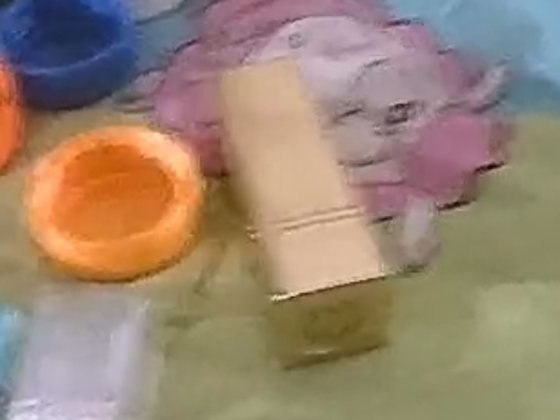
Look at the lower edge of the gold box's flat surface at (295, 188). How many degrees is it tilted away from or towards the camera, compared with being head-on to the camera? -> 45 degrees towards.
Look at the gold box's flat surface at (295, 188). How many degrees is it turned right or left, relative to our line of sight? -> 7 degrees left.
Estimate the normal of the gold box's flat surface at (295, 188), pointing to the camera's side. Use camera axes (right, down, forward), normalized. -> [-0.10, -0.69, -0.71]
